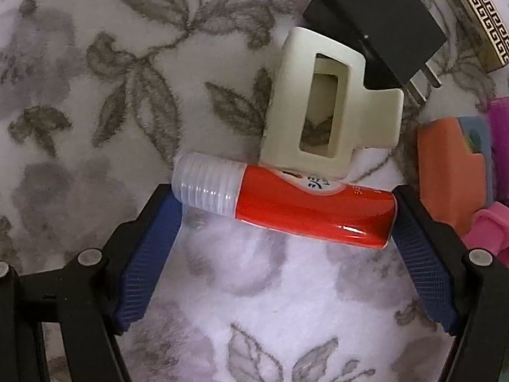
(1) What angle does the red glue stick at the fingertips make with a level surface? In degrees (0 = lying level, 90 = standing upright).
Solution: 11°
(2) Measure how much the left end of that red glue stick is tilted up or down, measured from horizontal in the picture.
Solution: 13° up
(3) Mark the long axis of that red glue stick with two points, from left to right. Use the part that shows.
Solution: column 173, row 173 and column 393, row 223
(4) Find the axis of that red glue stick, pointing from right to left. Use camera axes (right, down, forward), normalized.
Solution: [-0.97, -0.24, 0.09]
